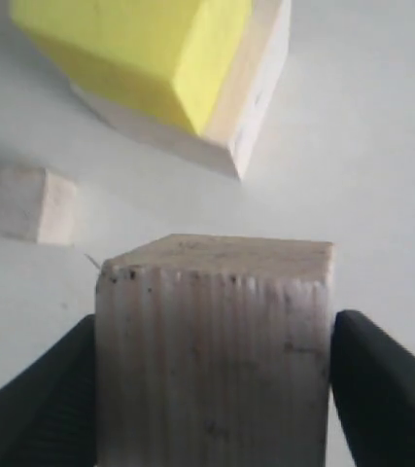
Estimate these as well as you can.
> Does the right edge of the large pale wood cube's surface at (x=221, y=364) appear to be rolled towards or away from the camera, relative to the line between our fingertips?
towards
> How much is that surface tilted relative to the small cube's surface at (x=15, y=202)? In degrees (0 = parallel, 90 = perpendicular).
11°
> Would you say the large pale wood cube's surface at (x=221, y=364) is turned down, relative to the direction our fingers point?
nope
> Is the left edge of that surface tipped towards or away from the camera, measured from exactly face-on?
away
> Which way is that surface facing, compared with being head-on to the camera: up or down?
down
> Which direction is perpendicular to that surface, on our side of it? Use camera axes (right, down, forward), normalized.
[-0.22, 0.15, -0.96]
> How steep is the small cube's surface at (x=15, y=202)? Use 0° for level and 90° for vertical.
1°
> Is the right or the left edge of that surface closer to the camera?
right
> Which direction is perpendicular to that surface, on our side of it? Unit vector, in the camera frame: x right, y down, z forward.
[-0.14, -0.03, -0.99]
